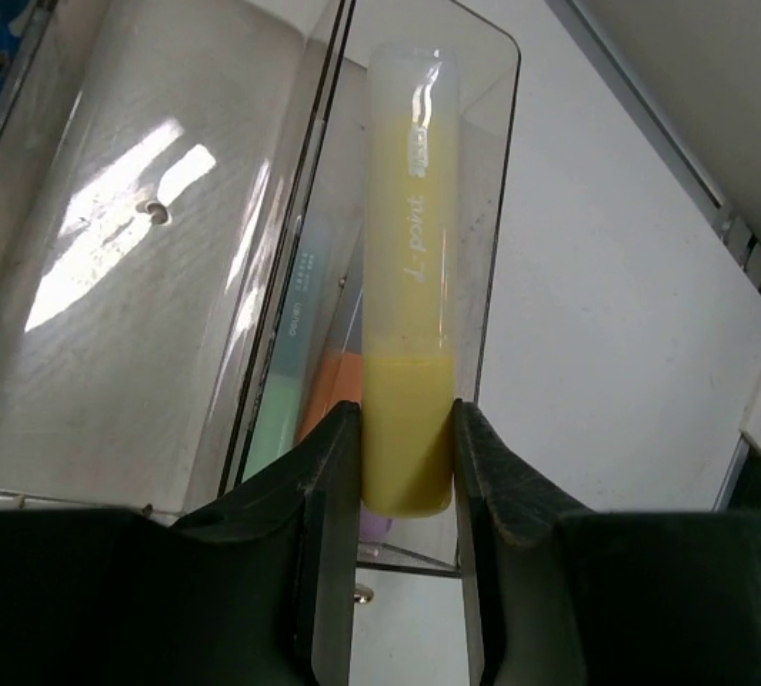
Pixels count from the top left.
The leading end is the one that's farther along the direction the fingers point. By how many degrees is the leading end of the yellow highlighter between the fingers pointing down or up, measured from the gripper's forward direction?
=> up by 37 degrees
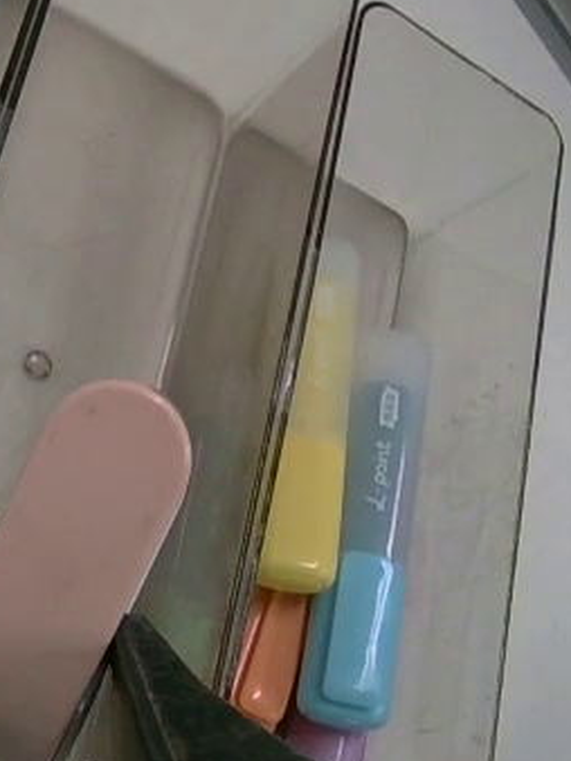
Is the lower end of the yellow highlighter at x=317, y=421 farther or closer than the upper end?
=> closer
